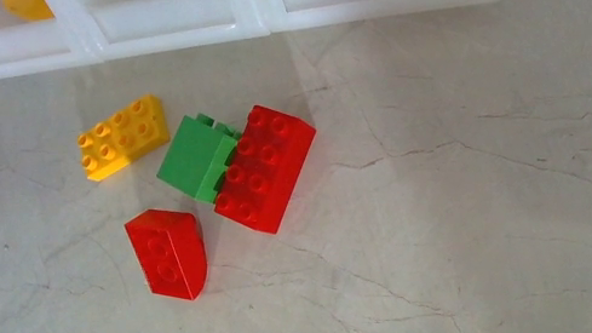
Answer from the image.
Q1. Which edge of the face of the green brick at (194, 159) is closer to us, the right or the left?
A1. Right

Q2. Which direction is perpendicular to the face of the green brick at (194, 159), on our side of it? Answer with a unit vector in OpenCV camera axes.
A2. [-0.47, -0.24, -0.85]

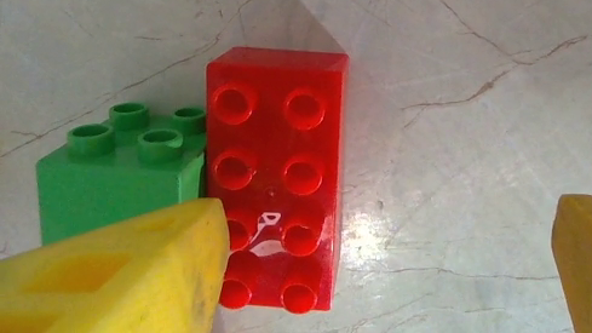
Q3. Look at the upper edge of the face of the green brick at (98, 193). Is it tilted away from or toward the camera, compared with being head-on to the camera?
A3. Toward

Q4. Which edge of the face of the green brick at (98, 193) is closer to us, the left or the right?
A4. Right

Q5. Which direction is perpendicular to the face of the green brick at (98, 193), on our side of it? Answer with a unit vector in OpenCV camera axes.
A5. [-0.17, 0.42, -0.89]

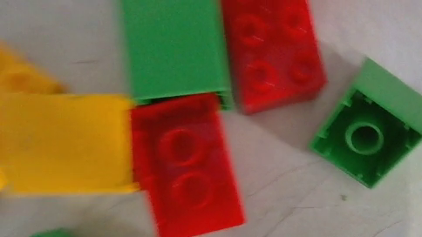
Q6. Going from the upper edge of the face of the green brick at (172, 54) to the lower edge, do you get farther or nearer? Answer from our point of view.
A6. Nearer

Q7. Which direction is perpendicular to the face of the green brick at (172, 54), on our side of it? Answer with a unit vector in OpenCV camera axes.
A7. [-0.11, -0.22, -0.97]

